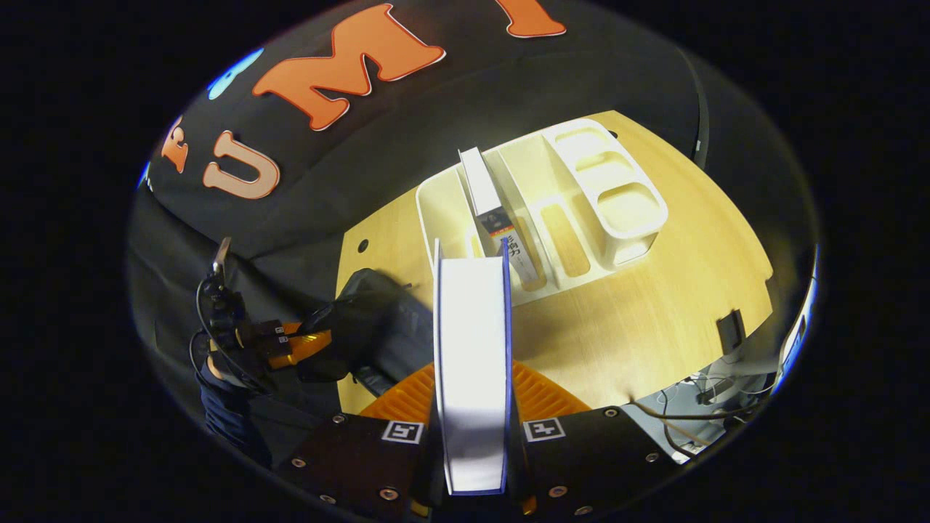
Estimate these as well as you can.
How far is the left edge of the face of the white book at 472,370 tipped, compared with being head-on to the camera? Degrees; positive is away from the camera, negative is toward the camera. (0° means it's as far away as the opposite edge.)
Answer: 5
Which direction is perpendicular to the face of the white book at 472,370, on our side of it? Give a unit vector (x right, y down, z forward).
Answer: (-0.12, -0.40, -0.91)
